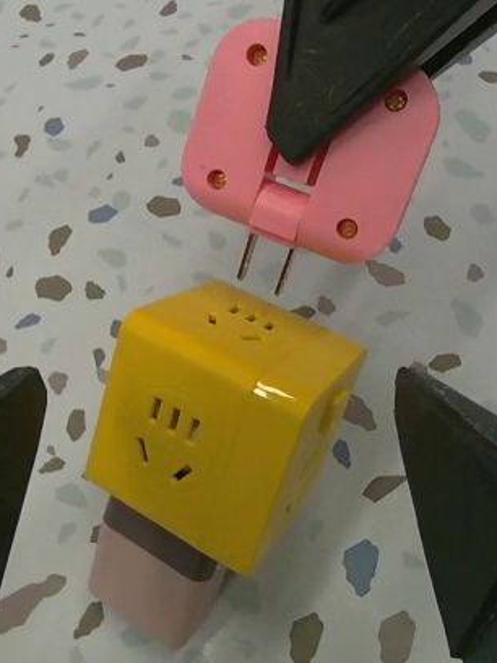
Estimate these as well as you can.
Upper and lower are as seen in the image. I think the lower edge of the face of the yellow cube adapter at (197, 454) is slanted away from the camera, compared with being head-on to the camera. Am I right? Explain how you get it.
Normal (right, down, forward): x=-0.41, y=0.24, z=-0.88
Result: Yes
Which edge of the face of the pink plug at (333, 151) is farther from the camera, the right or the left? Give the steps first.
Normal (right, down, forward): x=-0.30, y=0.19, z=-0.93
Result: The left edge
